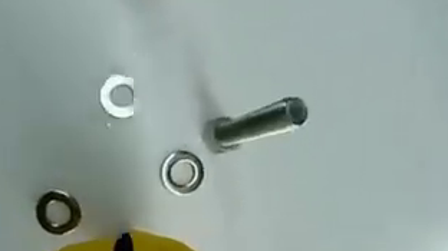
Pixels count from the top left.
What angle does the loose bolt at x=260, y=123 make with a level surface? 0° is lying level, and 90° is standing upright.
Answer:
88 deg
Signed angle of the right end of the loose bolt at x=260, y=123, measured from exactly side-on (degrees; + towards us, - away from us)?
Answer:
63
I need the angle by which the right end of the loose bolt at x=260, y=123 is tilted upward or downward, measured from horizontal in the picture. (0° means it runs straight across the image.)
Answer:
15 deg up
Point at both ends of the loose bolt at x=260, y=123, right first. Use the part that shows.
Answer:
x=308, y=110 and x=211, y=136
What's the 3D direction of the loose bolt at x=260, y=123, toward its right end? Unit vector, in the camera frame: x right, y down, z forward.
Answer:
[0.38, -0.11, -0.92]
